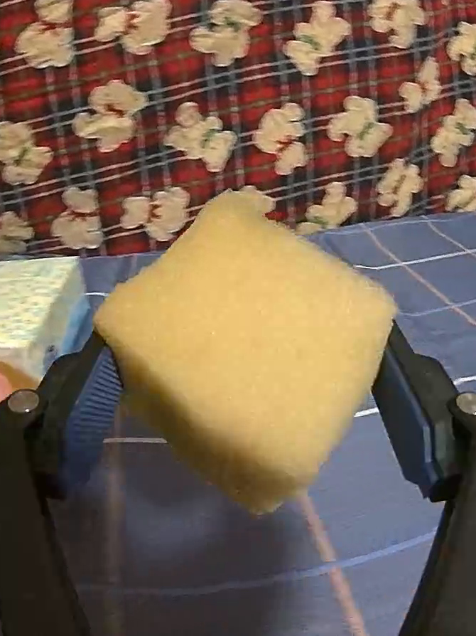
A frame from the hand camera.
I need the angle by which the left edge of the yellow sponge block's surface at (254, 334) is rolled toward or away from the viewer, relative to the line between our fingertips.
toward by 1 degree

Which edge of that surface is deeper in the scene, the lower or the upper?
upper

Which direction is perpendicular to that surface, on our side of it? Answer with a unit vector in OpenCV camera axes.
[0.01, -0.46, -0.89]

